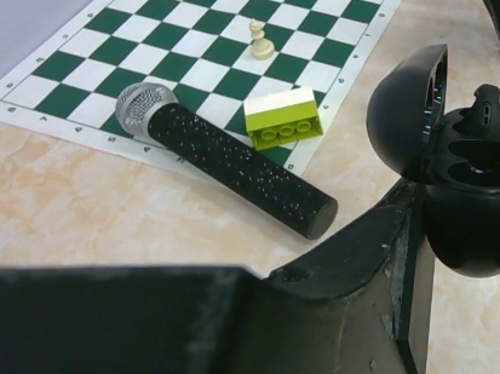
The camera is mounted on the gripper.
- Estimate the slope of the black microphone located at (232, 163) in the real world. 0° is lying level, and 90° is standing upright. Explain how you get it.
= Ends: right (329, 226); left (122, 92)
Axis, left to right (right, down, forward): (0.70, 0.50, -0.50)
Up: (-0.27, -0.51, -0.81)
Result: 2 deg.
